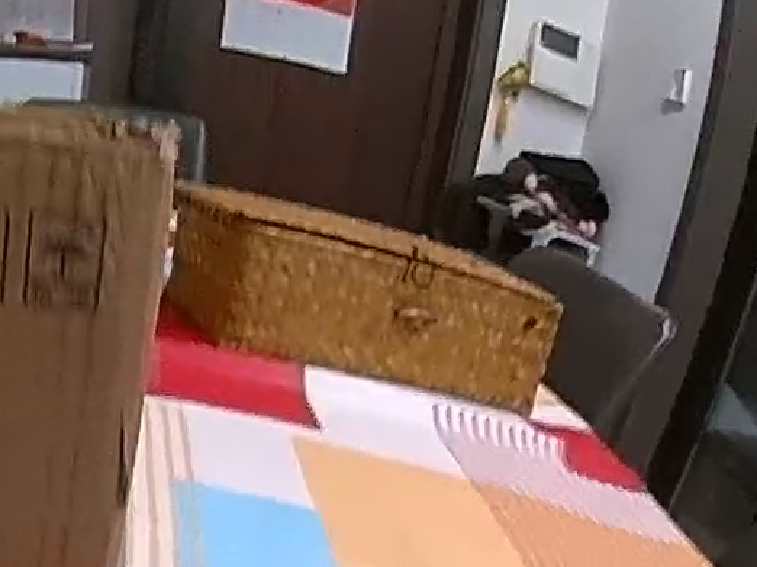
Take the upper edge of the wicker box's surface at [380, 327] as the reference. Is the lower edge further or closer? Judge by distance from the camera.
Further
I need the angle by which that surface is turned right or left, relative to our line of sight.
25° right
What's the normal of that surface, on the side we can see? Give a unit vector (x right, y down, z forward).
[0.41, 0.21, -0.89]
